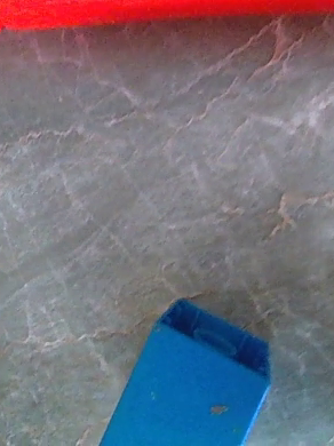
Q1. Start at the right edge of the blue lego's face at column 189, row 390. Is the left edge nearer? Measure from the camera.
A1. no

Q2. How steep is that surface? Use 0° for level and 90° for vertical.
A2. 1°

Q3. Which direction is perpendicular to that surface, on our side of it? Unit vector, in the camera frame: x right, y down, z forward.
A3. [-0.20, 0.02, -0.98]

